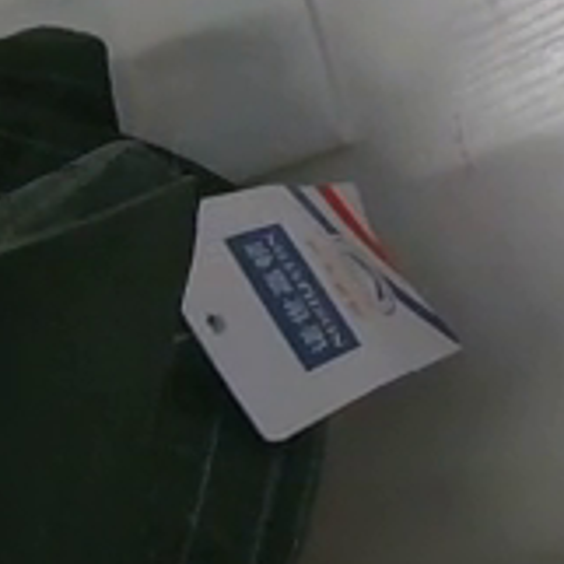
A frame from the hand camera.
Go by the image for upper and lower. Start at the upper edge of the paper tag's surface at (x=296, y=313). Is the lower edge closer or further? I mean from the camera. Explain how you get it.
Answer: Normal (right, down, forward): x=0.65, y=-0.48, z=-0.59
Result: Closer
